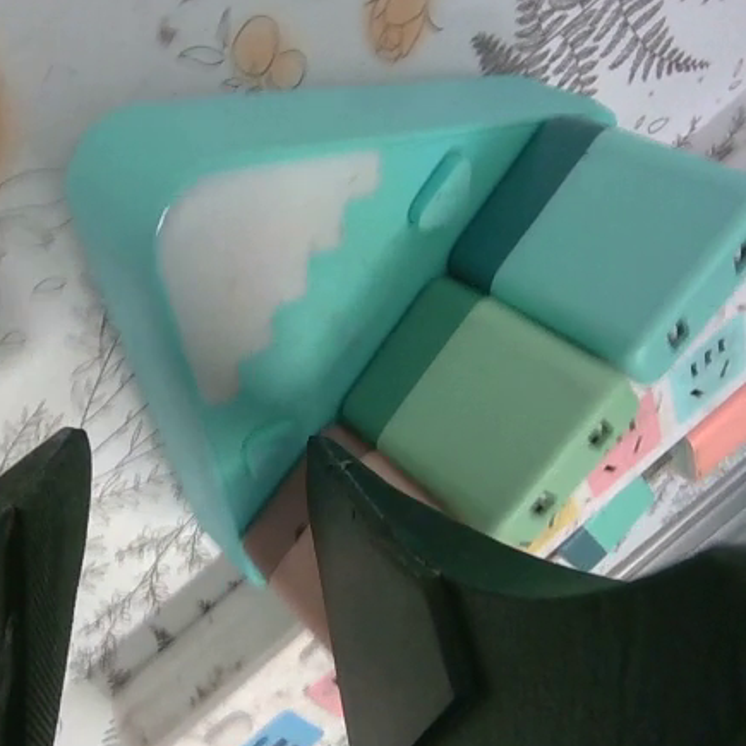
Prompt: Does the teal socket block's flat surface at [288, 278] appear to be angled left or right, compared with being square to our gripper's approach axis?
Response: Right

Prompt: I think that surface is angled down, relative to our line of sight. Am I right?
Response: Yes

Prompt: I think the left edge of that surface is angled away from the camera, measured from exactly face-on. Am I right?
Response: No

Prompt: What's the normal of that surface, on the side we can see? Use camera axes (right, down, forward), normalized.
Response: x=0.67, y=0.50, z=-0.55

